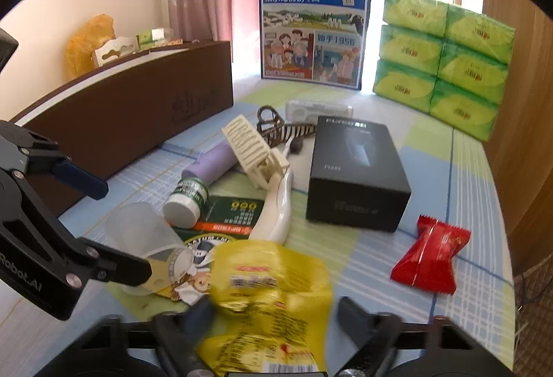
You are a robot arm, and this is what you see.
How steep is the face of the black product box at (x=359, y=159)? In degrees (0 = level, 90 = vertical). 0 deg
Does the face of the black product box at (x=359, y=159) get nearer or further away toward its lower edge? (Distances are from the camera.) nearer
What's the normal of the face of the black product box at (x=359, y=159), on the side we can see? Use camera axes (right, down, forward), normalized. x=-0.01, y=-0.78, z=-0.63
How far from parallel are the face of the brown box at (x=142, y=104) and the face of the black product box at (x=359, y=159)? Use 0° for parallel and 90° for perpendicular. 89 deg
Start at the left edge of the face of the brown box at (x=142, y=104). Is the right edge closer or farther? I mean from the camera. farther
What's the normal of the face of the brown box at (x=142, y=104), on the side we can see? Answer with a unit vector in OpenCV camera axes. x=0.82, y=0.36, z=-0.44
